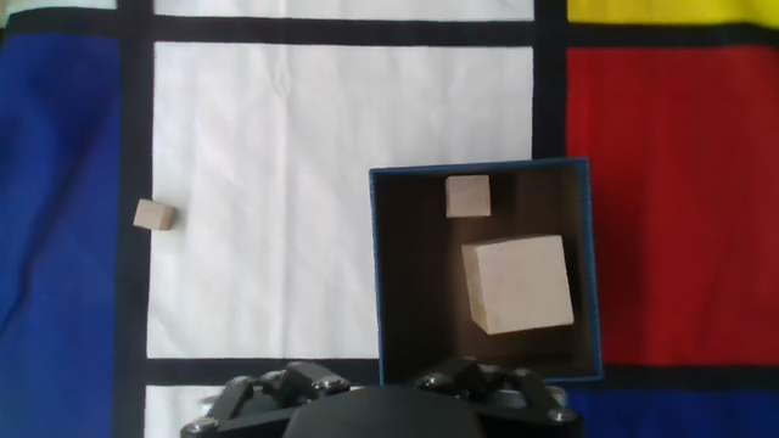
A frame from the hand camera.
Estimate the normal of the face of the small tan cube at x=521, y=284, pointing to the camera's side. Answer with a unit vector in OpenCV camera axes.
(0.00, -0.02, -1.00)
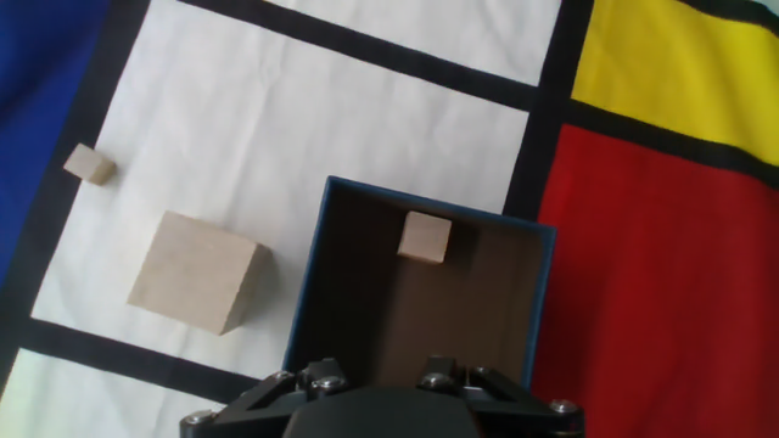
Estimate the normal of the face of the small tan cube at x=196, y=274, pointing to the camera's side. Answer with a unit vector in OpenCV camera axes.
(0.08, -0.11, -0.99)
